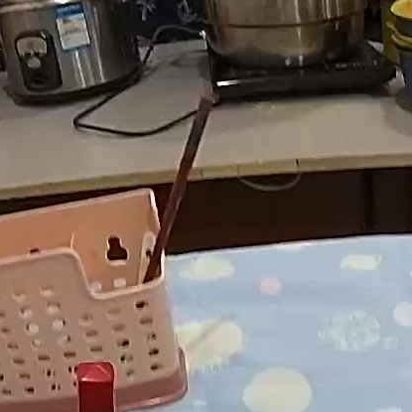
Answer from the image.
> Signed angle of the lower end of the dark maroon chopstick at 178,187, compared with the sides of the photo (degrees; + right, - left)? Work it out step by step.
Ends: lower 147,283; upper 208,91
Result: -18
